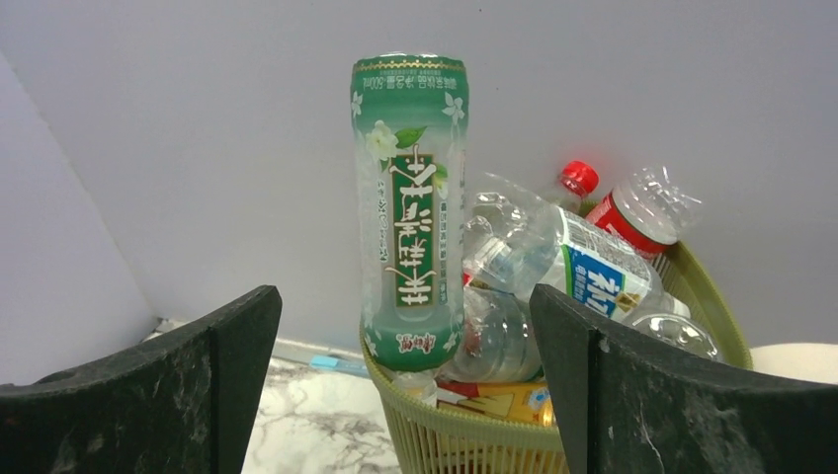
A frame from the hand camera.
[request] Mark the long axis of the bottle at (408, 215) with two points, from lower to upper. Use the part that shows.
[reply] (407, 370) and (410, 54)
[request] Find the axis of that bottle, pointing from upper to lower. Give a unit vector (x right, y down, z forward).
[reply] x=-0.01, y=0.96, z=0.28
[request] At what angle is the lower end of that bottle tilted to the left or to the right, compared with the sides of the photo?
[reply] 0°
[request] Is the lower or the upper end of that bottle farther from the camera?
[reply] lower
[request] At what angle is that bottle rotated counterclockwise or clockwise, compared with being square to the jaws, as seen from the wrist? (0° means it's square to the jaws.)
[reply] 1° CW
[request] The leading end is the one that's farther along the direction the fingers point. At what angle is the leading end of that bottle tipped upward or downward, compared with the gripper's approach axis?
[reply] 56° up
